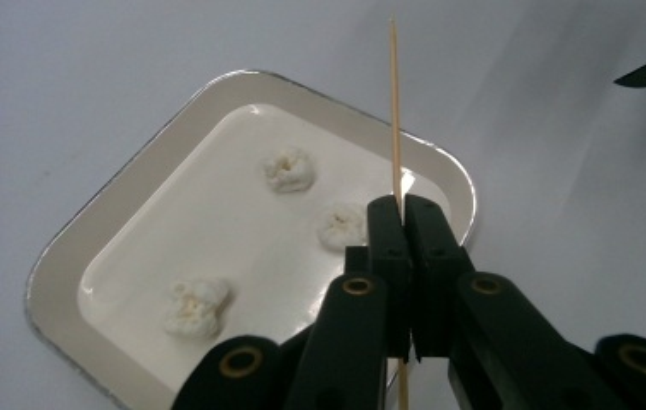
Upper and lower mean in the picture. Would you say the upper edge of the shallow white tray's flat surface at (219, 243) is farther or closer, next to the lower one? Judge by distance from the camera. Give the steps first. Normal (right, down, forward): [-0.14, -0.42, -0.89]
Result: Farther
